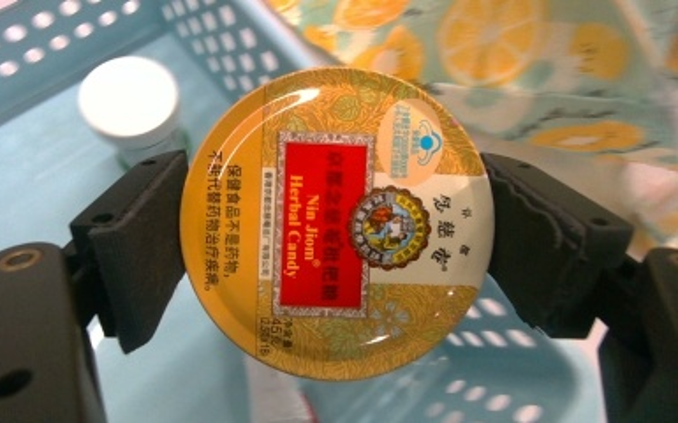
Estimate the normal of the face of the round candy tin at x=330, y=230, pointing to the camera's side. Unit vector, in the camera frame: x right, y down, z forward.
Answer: [0.10, 0.03, -0.99]
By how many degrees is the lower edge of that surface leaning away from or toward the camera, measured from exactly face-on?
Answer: 4 degrees away from the camera
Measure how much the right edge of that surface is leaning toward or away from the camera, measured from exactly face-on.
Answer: 4 degrees away from the camera
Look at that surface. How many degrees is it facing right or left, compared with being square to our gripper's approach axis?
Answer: 1 degree right
